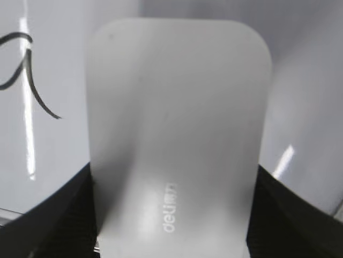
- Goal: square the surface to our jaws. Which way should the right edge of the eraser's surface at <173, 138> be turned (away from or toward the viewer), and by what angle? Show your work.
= Normal (right, down, forward): x=-0.05, y=0.33, z=-0.94
Line between the fingertips: x=1.00, y=-0.01, z=0.02
Result: Turn it away from the viewer by 4°.
